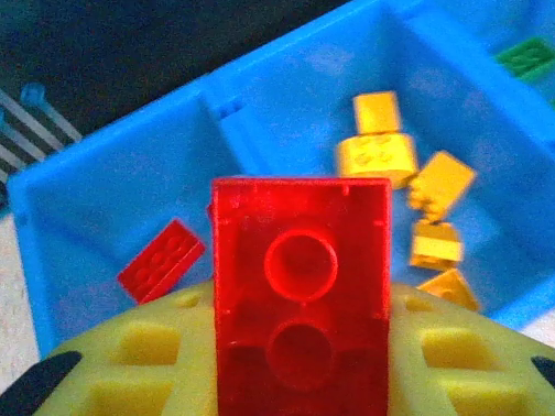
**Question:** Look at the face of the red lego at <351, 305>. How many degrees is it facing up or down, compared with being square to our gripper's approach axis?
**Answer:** Up by 35 deg

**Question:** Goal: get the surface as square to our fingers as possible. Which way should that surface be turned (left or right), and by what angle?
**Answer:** Turn it right by 4 deg

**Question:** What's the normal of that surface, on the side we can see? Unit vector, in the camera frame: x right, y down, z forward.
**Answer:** [-0.12, -0.01, -0.99]

